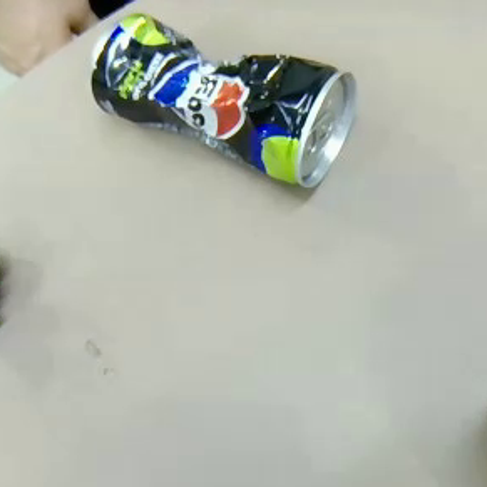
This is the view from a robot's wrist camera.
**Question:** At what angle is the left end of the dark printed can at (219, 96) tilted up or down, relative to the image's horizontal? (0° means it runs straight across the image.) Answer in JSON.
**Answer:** {"direction": "up", "degrees": 20}

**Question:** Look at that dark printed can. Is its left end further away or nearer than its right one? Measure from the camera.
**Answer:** further away

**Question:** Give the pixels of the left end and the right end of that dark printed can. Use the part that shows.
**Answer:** (93, 55) and (341, 146)

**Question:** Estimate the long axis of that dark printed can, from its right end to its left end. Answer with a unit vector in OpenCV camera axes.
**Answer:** x=-0.82, y=-0.42, z=0.39

